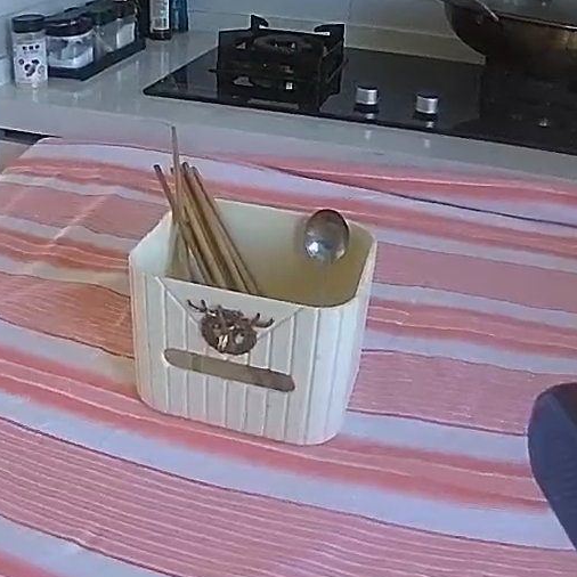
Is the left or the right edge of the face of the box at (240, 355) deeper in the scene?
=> left
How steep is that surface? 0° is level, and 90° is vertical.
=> 90°
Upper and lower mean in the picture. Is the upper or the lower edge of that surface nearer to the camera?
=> upper
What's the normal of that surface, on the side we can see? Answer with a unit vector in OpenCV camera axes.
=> x=-0.26, y=0.52, z=-0.82
